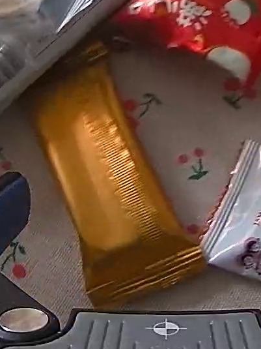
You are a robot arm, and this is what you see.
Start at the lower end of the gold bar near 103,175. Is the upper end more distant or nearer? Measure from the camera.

more distant

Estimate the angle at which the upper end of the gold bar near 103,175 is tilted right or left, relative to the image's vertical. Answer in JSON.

{"direction": "left", "degrees": 19}

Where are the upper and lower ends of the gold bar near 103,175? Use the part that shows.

62,52 and 148,295

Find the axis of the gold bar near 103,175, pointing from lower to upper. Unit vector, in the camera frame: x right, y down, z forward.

x=-0.33, y=-0.87, z=0.36

